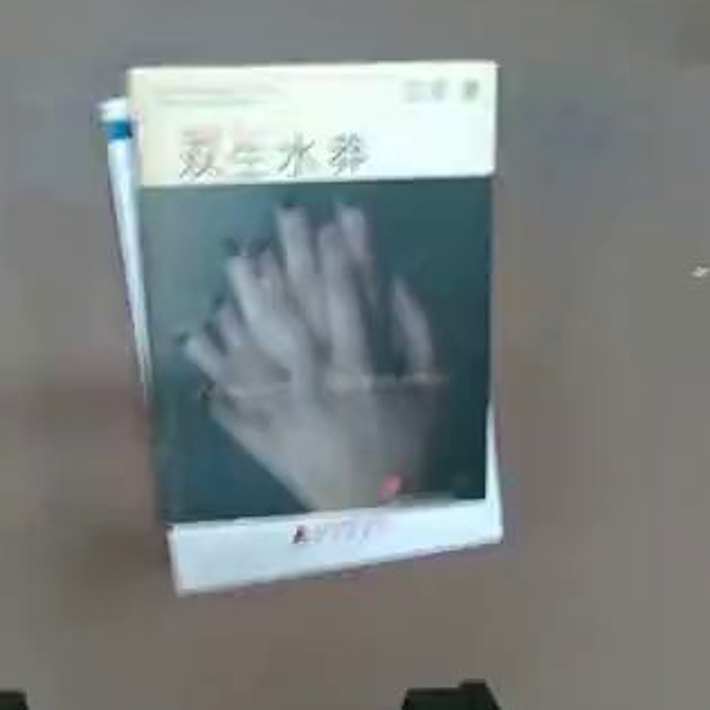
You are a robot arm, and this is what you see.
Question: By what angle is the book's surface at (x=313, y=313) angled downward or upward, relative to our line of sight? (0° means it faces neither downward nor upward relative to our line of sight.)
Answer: 5 degrees downward

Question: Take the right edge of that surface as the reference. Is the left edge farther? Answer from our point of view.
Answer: No

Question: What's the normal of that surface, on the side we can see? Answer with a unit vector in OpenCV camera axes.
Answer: (0.20, 0.13, -0.97)

